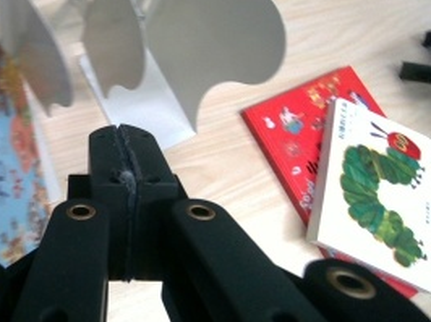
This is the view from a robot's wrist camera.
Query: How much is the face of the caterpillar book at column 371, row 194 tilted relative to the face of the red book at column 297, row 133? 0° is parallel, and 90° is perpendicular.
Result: 2°
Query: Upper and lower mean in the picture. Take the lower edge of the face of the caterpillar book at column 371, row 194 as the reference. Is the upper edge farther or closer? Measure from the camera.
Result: Farther
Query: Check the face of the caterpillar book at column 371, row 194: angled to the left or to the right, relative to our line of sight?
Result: To the right
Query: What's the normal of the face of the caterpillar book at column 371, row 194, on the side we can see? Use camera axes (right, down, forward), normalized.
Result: x=0.46, y=-0.27, z=-0.84
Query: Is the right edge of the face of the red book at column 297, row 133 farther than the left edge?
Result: Yes
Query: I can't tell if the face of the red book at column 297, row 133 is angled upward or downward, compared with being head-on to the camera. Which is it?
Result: Upward
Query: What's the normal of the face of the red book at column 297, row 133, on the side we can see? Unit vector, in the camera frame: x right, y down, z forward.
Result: x=0.47, y=-0.25, z=-0.85
